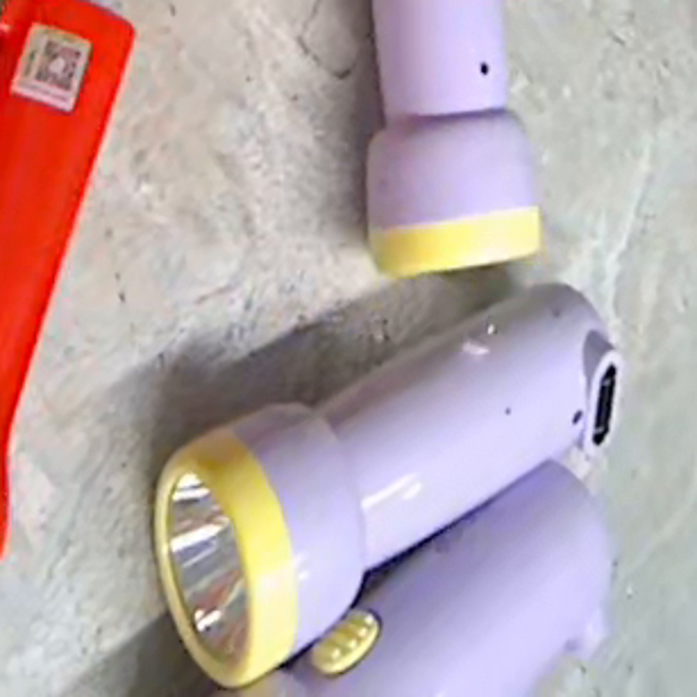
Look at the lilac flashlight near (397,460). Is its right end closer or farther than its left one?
farther
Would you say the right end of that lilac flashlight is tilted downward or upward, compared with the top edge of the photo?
up
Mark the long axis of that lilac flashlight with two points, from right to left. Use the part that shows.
(607,330) and (166,602)
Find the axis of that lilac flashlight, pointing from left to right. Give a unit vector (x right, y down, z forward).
x=0.82, y=-0.34, z=0.46
